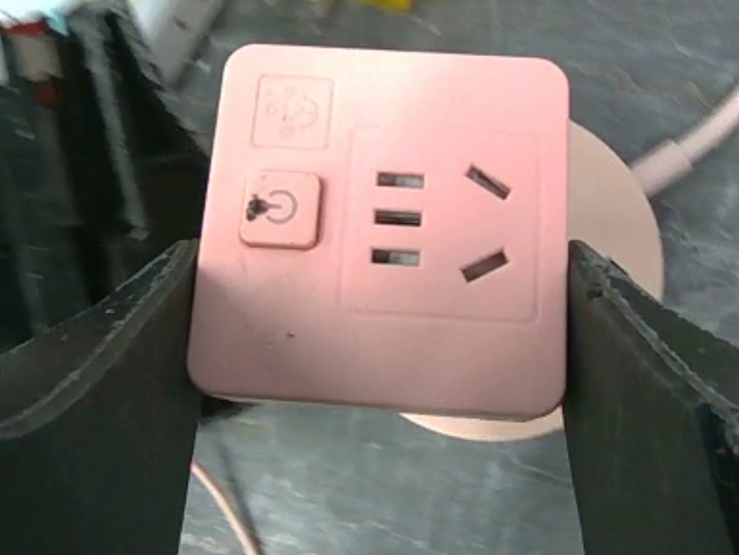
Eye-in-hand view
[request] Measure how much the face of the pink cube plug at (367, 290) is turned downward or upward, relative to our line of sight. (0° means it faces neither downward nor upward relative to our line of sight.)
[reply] upward by 4°
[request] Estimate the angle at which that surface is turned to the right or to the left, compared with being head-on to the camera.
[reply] to the left by 4°
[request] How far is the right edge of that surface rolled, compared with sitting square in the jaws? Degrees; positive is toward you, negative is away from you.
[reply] 3
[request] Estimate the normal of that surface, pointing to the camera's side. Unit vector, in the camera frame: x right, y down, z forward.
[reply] x=-0.07, y=-0.09, z=-0.99
